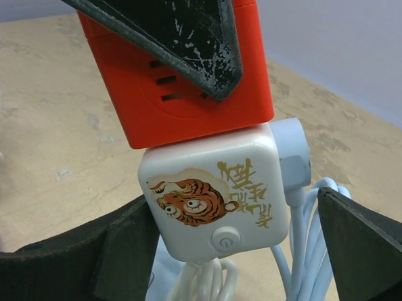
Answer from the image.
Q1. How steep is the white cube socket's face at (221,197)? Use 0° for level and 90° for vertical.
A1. 72 degrees

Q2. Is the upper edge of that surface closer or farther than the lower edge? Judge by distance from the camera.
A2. closer

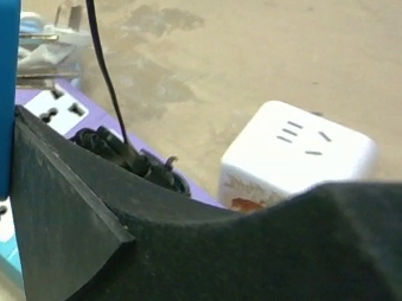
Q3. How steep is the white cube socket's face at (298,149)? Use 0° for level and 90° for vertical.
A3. 2 degrees

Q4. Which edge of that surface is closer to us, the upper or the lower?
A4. the lower edge

